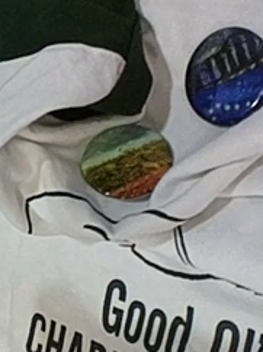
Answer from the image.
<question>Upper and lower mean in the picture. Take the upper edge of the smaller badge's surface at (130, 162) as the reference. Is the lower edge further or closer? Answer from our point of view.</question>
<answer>Closer.</answer>
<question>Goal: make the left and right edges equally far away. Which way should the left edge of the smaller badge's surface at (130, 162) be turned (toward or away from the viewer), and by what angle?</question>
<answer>0°.</answer>
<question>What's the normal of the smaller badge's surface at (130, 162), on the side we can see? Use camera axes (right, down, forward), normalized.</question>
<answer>(0.00, -0.55, -0.83)</answer>
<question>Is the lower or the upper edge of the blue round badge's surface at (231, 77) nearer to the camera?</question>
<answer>Lower.</answer>
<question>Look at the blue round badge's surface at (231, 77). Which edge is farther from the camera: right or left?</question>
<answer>Left.</answer>
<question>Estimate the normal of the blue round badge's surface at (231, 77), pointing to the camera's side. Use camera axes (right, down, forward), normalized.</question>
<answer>(-0.57, -0.17, -0.81)</answer>
